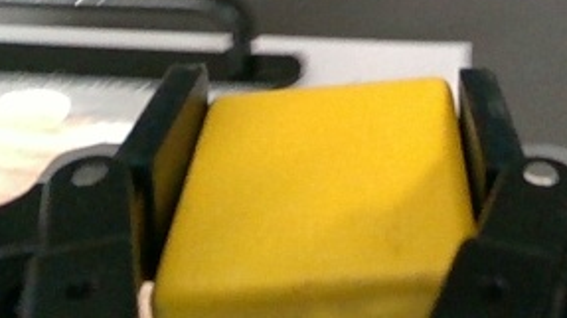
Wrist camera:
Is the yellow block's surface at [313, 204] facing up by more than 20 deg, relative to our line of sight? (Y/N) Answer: Y
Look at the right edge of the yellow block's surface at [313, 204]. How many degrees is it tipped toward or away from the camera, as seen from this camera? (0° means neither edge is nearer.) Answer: 12 deg toward
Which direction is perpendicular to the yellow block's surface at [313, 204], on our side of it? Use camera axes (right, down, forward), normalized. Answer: [-0.18, -0.72, -0.68]
